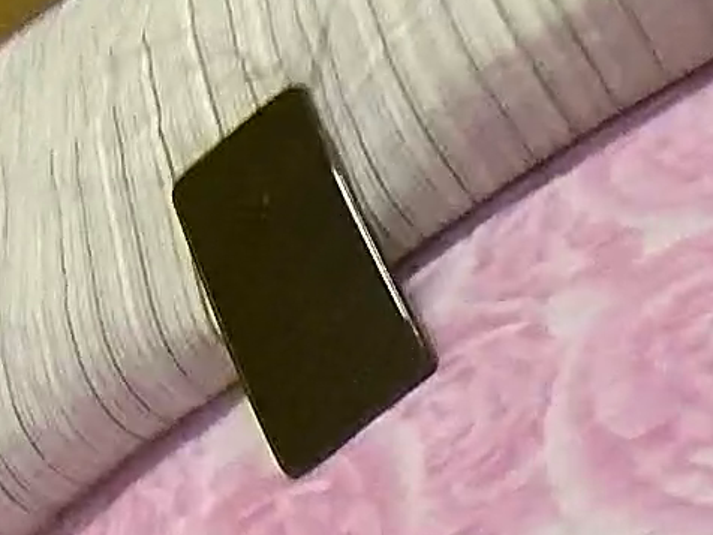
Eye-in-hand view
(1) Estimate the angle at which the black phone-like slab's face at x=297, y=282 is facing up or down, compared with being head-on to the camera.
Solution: up by 21 degrees
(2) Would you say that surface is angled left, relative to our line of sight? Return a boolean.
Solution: true
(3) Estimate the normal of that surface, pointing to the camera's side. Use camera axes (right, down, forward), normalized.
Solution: (-0.46, -0.32, -0.83)
